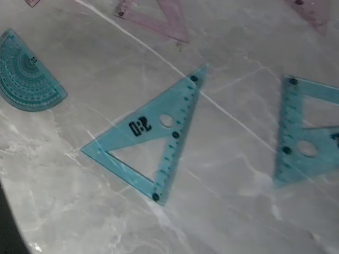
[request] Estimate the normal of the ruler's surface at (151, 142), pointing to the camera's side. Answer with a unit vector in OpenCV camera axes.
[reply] [0.06, -0.15, -0.99]
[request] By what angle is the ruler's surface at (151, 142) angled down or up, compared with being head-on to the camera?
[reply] 6° up
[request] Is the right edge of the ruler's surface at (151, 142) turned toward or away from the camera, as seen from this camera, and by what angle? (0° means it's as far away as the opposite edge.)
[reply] 1° away
